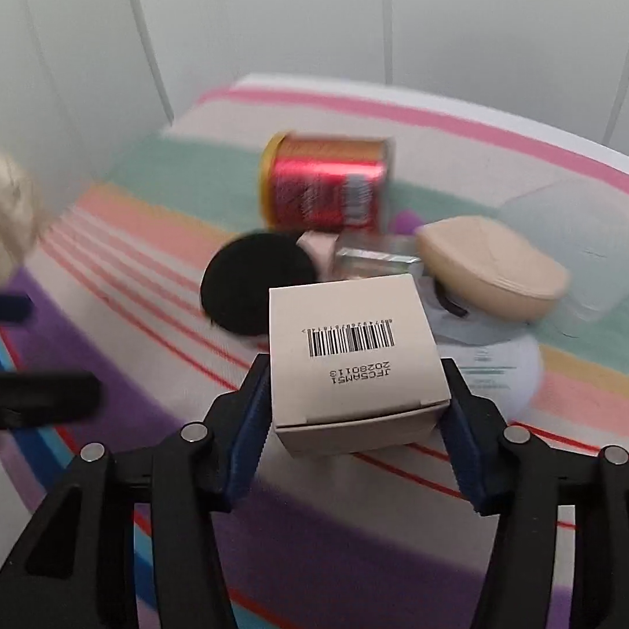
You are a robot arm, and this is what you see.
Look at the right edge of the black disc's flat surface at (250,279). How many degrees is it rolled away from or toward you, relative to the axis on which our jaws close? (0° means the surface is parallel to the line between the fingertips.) 1° toward.
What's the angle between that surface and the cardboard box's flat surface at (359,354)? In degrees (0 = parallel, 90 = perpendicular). 20°.
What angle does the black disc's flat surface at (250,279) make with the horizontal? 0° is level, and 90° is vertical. 14°.
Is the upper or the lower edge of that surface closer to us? Lower.
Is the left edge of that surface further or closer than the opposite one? Further.
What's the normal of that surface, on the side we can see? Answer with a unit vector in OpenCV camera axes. (-0.11, -0.30, -0.95)
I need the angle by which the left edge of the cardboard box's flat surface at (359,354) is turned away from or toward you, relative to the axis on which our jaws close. 1° toward.
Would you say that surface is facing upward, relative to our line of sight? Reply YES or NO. YES
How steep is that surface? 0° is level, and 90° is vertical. 8°.
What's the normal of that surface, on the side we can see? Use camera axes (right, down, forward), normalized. (-0.06, -0.61, -0.79)
